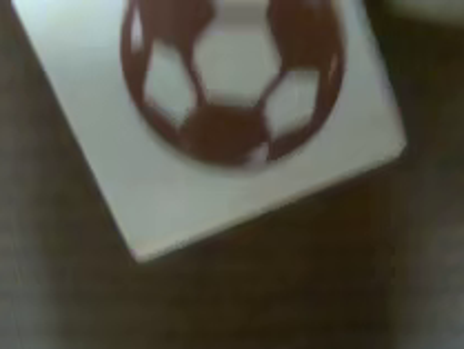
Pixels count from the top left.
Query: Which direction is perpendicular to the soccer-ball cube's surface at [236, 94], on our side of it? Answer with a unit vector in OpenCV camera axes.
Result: x=-0.05, y=0.06, z=-1.00
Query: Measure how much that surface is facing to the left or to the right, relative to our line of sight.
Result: left by 3 deg
